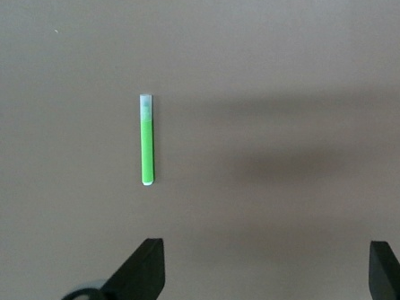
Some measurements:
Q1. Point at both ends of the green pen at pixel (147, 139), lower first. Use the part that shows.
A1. (148, 185) and (145, 94)

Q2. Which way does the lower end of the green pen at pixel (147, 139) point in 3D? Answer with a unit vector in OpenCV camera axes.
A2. [0.01, 0.96, 0.28]

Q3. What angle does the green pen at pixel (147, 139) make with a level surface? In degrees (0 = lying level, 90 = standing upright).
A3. 5 degrees.

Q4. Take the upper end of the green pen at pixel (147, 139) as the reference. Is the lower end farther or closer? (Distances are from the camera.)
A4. Farther.

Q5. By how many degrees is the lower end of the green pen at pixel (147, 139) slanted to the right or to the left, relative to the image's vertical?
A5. 2 degrees to the right.

